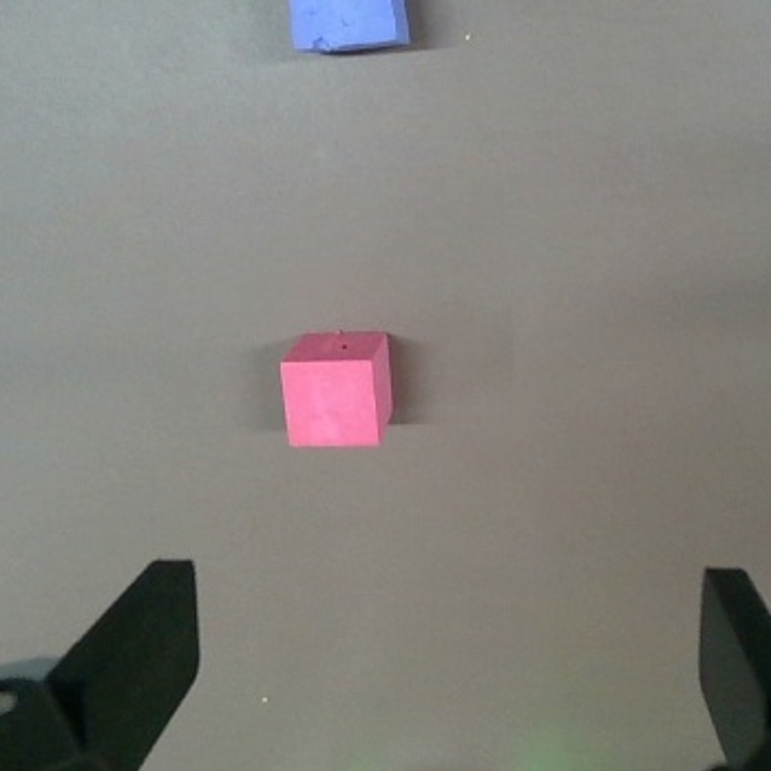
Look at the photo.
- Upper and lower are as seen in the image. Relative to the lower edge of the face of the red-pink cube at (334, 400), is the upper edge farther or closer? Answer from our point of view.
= closer
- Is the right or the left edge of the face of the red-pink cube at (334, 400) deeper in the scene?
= the left edge
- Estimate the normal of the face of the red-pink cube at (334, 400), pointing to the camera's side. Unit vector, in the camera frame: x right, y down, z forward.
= (-0.16, 0.37, -0.91)
